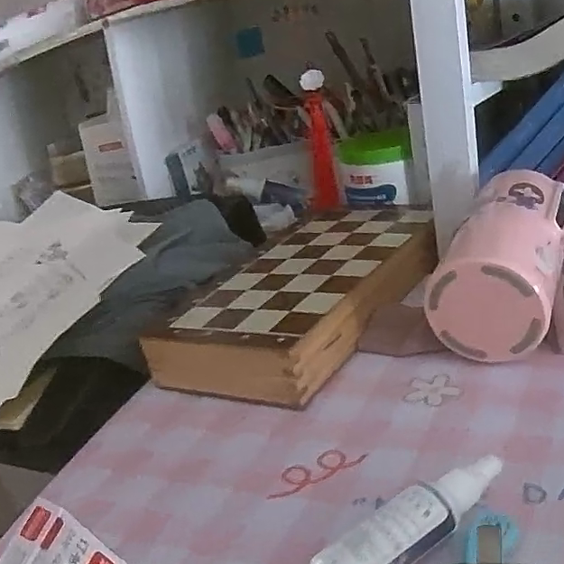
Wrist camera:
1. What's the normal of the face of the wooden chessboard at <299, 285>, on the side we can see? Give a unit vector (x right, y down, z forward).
x=-0.21, y=-0.90, z=-0.37
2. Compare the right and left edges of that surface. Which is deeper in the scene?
left
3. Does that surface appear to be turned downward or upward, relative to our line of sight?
up
